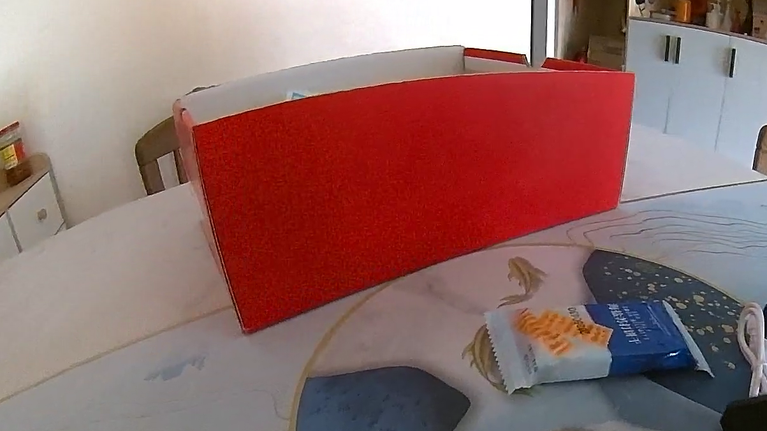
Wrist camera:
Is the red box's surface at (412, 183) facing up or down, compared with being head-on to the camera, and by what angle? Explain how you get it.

Normal (right, down, forward): (0.44, 0.37, -0.82)
Result: Down by 21°

